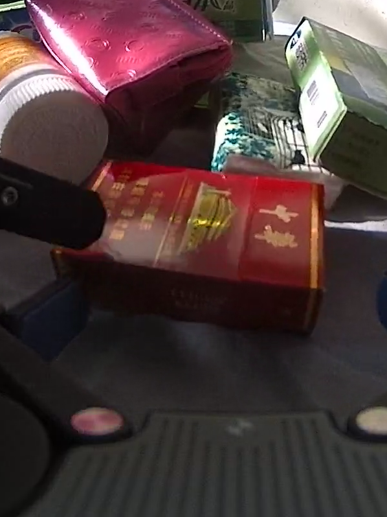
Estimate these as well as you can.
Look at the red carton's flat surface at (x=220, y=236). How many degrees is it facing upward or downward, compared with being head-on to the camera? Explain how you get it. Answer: Normal (right, down, forward): [-0.02, -0.69, -0.73]
Result: Up by 46 deg
